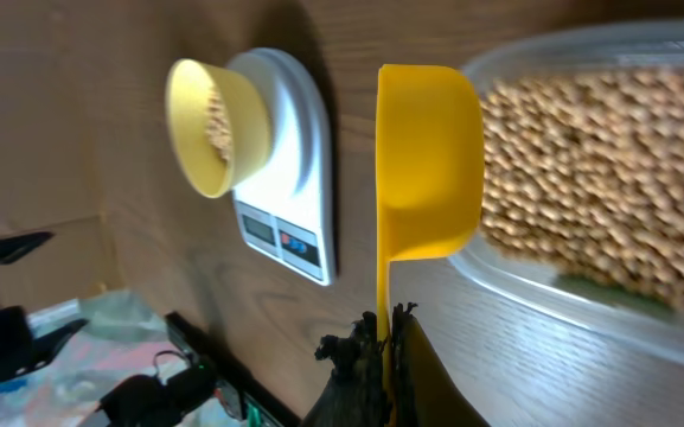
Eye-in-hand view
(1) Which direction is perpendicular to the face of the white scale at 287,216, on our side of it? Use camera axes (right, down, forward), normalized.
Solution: x=-0.71, y=0.37, z=-0.60
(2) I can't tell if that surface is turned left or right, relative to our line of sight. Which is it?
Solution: left
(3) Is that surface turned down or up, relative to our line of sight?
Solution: down
